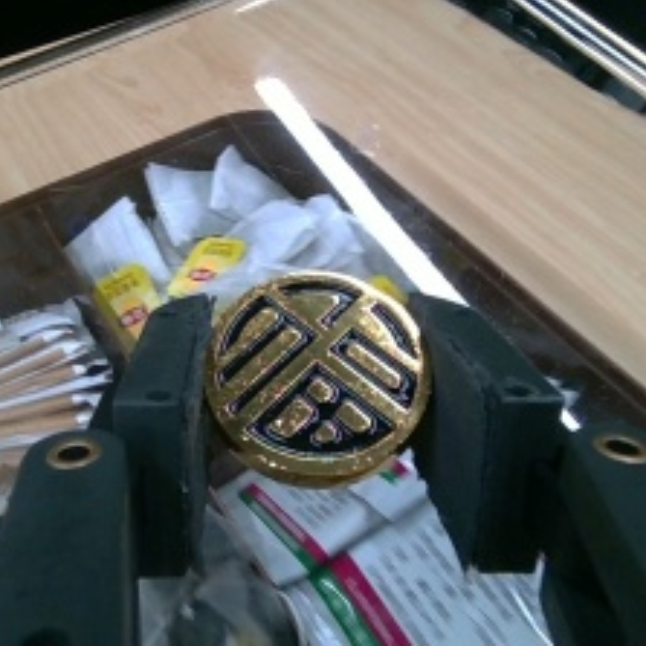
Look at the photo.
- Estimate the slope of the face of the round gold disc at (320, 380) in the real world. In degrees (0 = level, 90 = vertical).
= 8 degrees
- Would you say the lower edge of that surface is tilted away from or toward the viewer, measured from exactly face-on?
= Toward
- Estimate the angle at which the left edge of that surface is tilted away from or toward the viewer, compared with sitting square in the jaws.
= 6 degrees away
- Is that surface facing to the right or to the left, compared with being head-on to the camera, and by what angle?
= 1 degree left
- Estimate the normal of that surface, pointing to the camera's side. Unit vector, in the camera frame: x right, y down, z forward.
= [-0.01, -0.49, -0.87]
